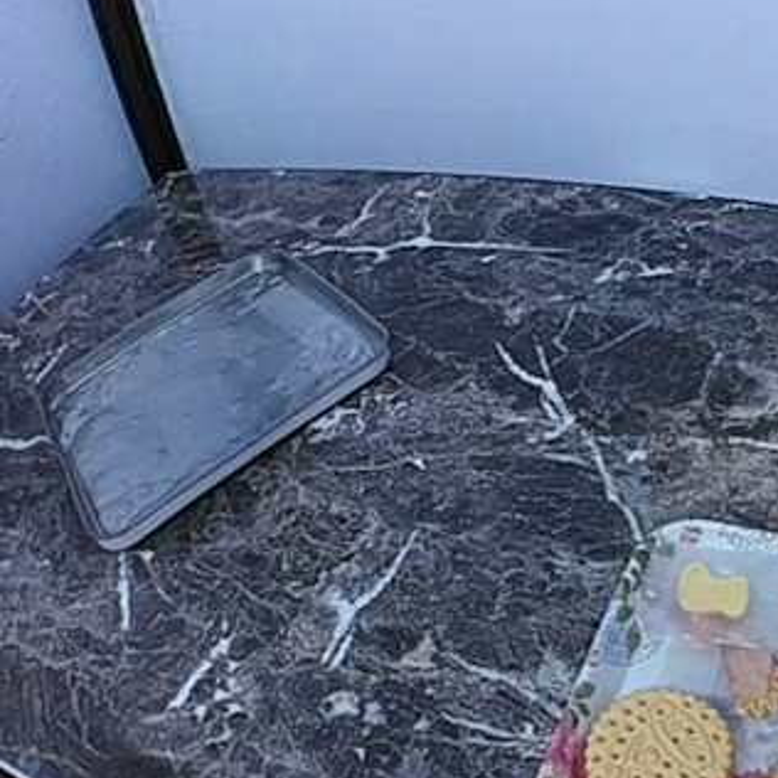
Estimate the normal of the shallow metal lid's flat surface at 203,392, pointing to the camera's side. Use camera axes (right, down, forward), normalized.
x=-0.28, y=-0.75, z=-0.59
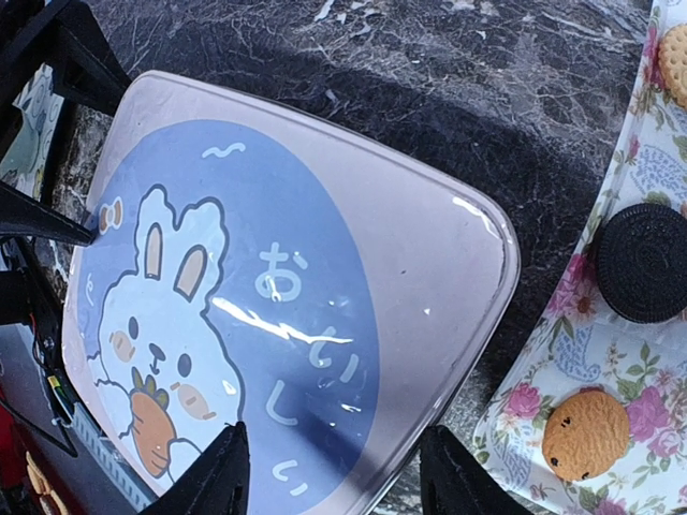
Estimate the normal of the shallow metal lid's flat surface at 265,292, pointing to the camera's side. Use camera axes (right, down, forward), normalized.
x=-0.35, y=0.00, z=-0.94
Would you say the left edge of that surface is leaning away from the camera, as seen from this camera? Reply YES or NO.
YES
